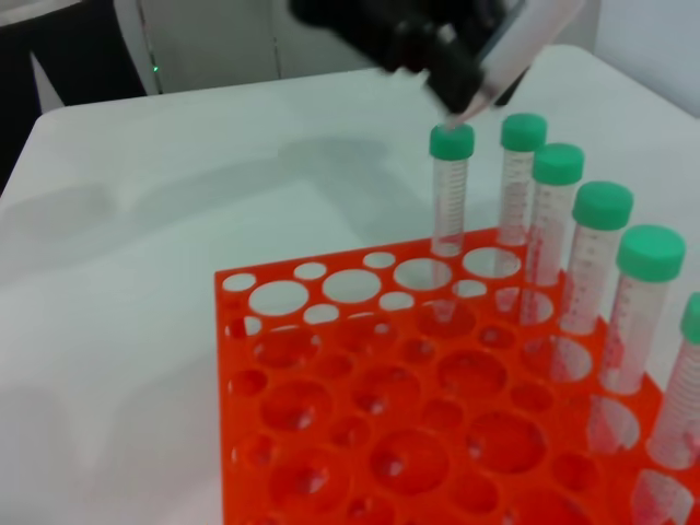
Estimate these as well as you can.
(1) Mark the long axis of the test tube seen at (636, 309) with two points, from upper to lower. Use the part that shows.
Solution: (658, 225) and (615, 392)
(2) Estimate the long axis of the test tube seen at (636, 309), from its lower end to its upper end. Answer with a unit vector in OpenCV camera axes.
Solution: [-0.06, -0.80, -0.60]
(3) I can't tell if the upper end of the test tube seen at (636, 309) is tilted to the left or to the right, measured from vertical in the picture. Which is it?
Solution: Right.
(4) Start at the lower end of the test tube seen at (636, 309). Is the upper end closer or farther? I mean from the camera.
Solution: Closer.
